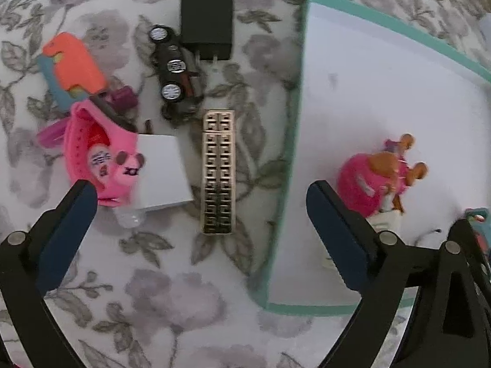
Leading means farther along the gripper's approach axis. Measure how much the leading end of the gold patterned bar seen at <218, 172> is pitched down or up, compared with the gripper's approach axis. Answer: 55° up.
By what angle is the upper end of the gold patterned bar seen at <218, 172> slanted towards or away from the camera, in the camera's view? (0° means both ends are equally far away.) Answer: 6° away.
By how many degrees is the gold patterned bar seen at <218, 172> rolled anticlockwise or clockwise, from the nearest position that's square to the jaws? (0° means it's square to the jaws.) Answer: 0°.
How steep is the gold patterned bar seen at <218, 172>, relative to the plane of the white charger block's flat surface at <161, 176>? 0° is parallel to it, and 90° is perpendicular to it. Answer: 10°.
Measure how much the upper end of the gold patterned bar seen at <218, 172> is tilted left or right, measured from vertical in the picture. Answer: 1° left.
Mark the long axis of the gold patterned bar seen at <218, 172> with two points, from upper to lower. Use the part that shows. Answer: <217, 109> and <218, 235>
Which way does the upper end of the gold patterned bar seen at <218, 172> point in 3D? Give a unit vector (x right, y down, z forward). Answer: [-0.03, -1.00, 0.06]
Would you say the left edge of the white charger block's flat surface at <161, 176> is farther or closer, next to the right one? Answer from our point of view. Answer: Closer.
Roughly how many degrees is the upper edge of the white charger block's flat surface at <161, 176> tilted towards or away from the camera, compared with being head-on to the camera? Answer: 16° away.
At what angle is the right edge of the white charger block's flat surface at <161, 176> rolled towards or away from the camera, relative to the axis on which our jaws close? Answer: 41° away.
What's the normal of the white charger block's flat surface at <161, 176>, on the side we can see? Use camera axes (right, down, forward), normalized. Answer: [0.77, -0.23, -0.59]
